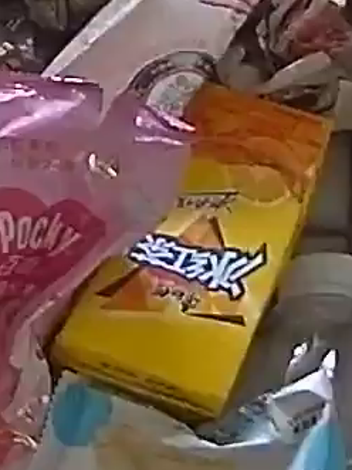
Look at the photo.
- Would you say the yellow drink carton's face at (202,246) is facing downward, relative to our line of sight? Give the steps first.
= Normal (right, down, forward): (0.16, -0.54, -0.82)
Result: No
